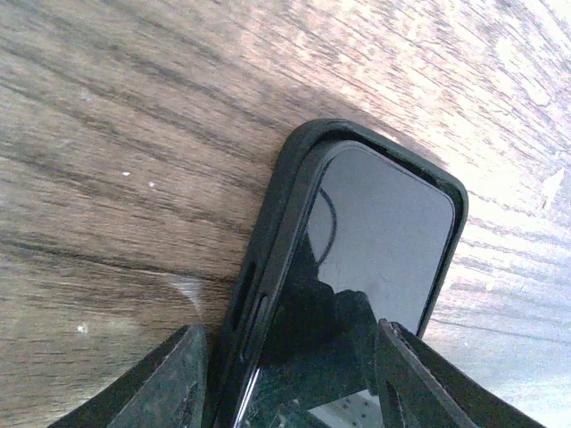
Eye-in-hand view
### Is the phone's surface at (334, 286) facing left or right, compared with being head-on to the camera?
Right.

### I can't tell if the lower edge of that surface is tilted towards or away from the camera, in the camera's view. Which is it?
Away from the camera.

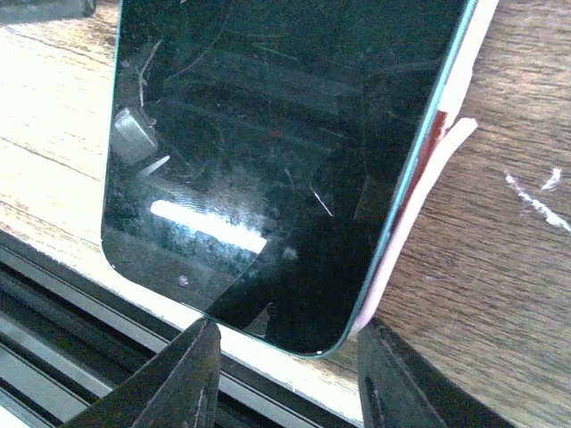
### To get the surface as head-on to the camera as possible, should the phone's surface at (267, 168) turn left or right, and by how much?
Turn it right by 20°.

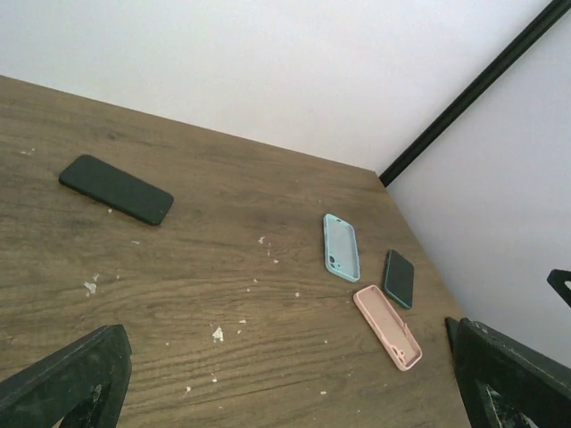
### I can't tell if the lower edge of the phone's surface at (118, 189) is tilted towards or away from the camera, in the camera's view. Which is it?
Towards the camera.

